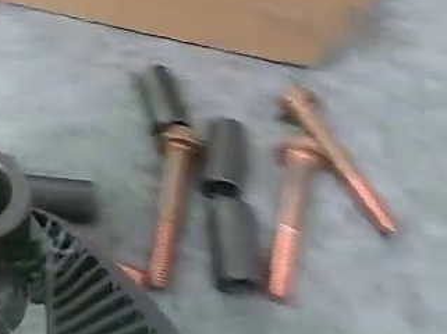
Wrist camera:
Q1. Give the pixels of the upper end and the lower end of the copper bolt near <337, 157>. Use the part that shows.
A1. <287, 86> and <392, 233>

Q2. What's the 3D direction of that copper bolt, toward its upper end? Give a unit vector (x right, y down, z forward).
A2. [-0.46, -0.82, 0.33]

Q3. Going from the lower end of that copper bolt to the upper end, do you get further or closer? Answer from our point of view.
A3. Further.

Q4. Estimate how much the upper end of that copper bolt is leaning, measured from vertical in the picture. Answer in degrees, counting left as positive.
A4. 36

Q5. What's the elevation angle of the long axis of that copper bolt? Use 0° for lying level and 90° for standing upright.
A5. 5°.

